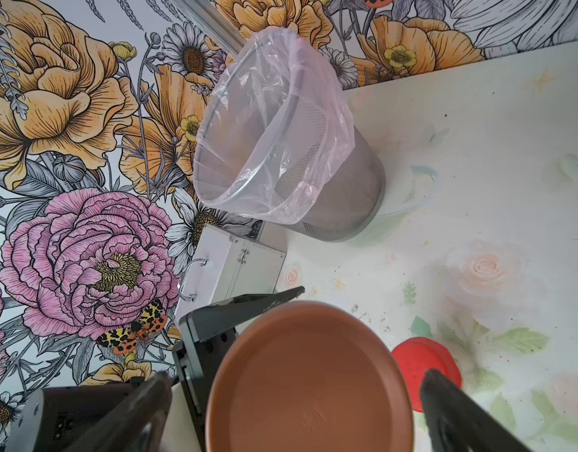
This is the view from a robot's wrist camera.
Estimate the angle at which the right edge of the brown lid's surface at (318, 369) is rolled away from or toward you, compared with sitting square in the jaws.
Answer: toward me by 1 degree
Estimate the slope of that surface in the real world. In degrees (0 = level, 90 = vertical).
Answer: 42 degrees
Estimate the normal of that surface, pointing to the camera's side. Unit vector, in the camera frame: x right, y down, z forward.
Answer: x=-0.04, y=-0.22, z=-0.97
